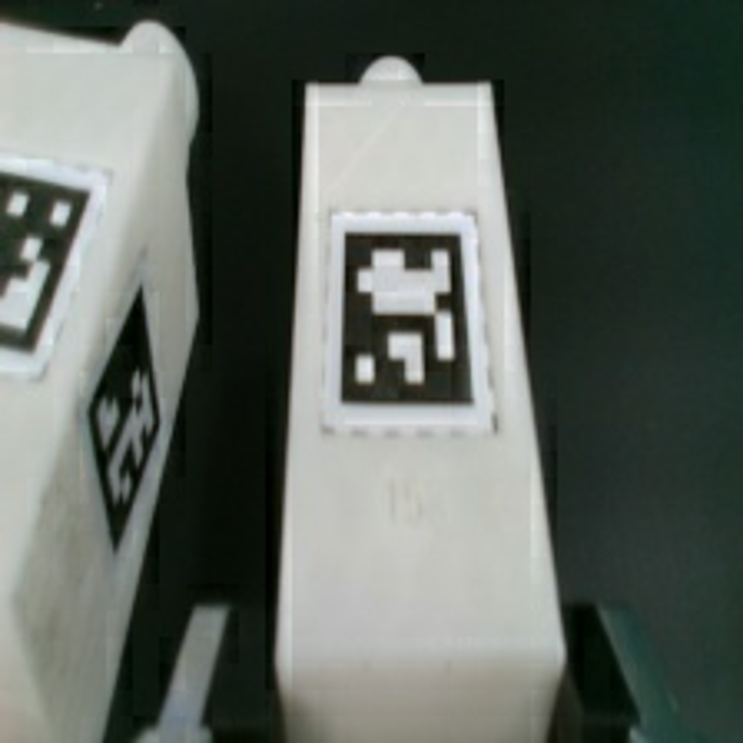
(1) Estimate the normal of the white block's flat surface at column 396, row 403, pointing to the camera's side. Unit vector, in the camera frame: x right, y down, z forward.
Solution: x=-0.02, y=-0.58, z=-0.81
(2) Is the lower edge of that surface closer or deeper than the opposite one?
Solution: closer
